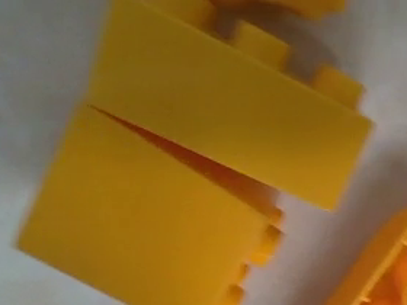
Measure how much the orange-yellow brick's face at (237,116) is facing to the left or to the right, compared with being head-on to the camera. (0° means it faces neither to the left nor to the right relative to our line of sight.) Left by 5 degrees
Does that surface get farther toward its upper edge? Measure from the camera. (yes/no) No
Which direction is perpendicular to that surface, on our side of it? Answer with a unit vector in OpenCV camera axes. (-0.13, 0.20, -0.97)
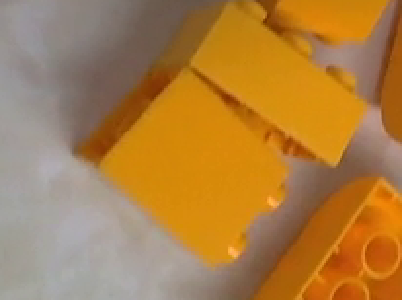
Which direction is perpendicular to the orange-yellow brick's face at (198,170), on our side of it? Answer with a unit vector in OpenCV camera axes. (0.34, 0.08, -0.94)
